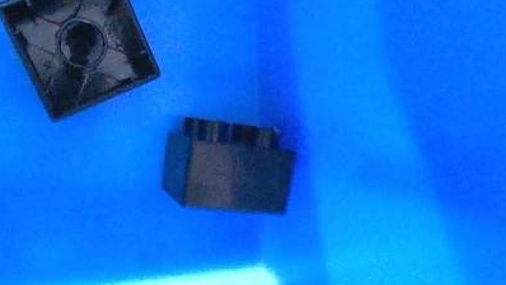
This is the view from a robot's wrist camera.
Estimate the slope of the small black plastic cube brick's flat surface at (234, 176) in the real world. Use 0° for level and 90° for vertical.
5°
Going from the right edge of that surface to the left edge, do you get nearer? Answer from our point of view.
yep
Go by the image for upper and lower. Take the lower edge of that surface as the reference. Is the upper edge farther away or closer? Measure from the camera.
closer
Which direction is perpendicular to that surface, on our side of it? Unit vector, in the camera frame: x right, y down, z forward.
(0.33, 0.15, -0.93)
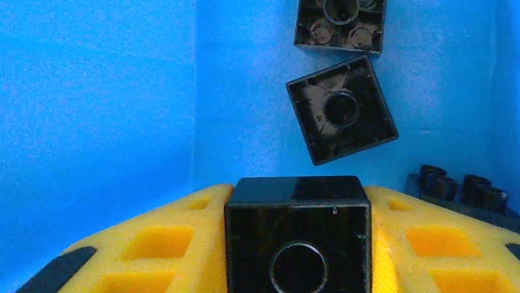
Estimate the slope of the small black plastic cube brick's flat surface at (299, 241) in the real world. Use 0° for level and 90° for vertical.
12°
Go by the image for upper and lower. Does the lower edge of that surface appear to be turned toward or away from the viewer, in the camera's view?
away from the viewer
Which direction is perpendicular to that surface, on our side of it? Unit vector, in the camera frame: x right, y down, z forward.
(-0.13, 0.29, -0.95)
